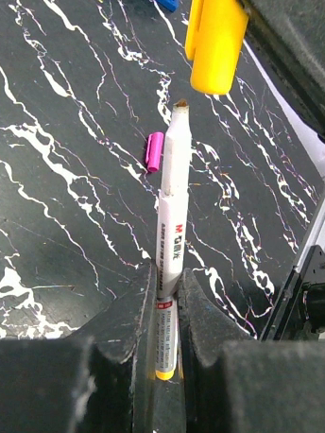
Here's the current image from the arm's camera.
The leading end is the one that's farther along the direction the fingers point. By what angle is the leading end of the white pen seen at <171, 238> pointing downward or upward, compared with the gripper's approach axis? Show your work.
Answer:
Ends: upper <179, 100>; lower <163, 379>
Axis, lower to upper (right, down, forward): x=0.04, y=-0.89, z=-0.46
Fingers: x=0.02, y=-0.74, z=0.67
Result: upward by 70 degrees
